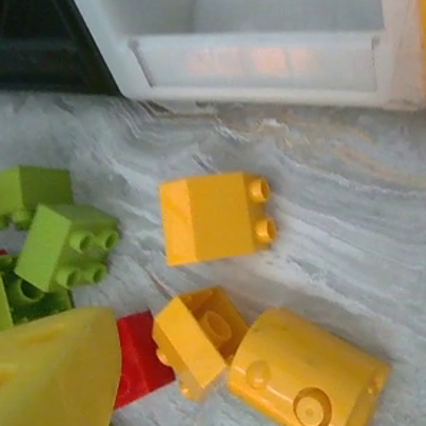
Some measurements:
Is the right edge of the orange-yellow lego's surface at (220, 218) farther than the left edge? Yes
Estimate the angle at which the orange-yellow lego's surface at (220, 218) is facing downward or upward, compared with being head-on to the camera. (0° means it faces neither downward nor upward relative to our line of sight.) Upward by 5 degrees
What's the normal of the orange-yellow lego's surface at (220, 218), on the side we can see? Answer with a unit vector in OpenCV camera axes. [0.27, -0.09, -0.96]
